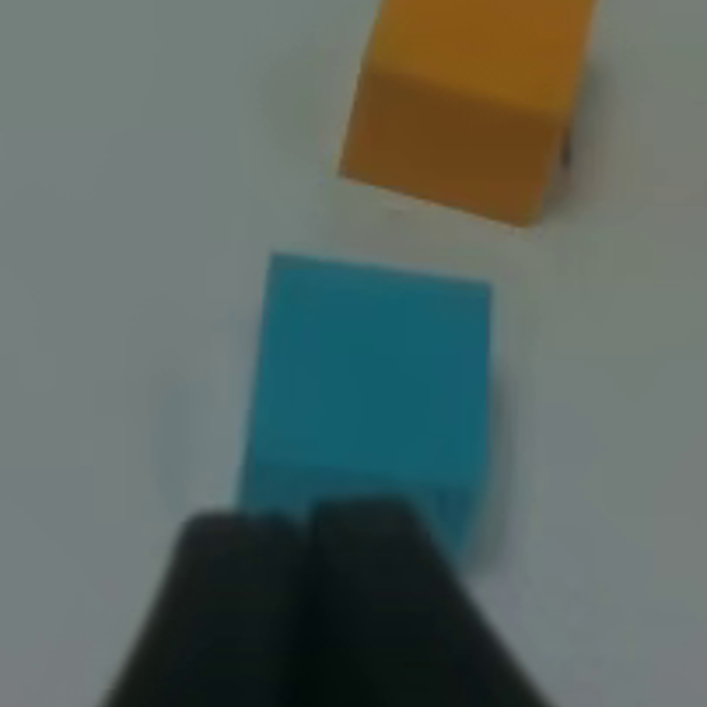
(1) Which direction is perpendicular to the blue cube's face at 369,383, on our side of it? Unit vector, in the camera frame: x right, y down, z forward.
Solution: [0.14, -0.49, -0.86]
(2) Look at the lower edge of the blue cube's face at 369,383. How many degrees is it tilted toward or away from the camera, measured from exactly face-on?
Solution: toward the camera by 29°
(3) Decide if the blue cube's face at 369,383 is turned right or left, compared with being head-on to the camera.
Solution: right
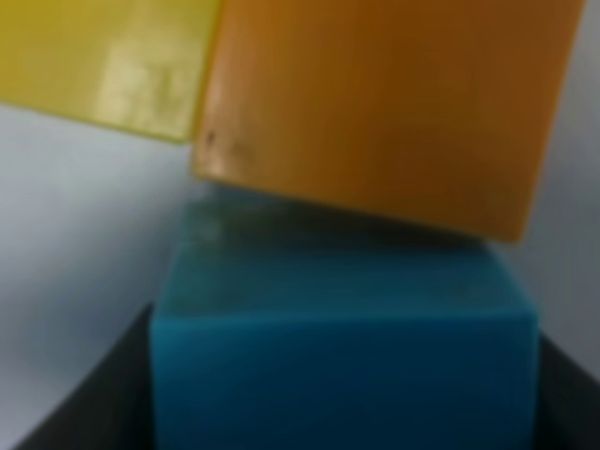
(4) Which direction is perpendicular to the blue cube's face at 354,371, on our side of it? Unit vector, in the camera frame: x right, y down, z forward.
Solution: [0.05, 0.27, -0.96]
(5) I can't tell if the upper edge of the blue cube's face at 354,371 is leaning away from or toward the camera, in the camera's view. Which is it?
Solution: toward the camera
